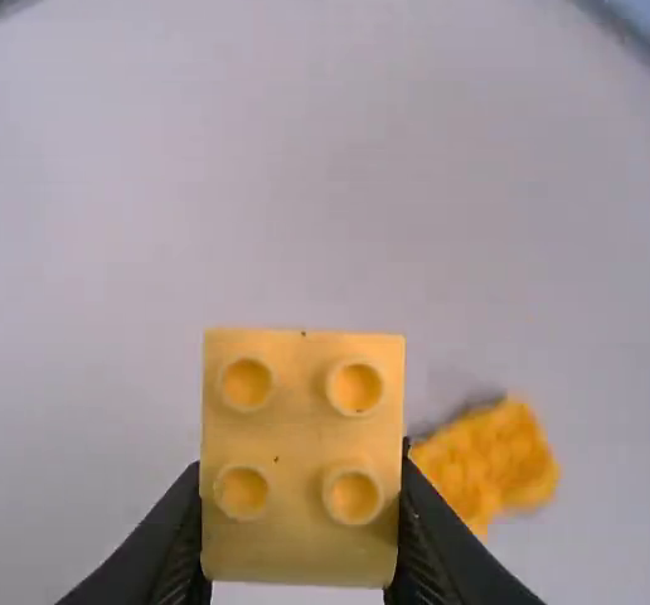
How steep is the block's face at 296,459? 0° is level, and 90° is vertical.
19°
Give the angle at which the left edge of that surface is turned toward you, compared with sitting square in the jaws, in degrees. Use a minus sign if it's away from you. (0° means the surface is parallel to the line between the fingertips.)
-1
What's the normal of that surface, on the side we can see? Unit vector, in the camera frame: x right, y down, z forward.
(0.03, -0.02, -1.00)
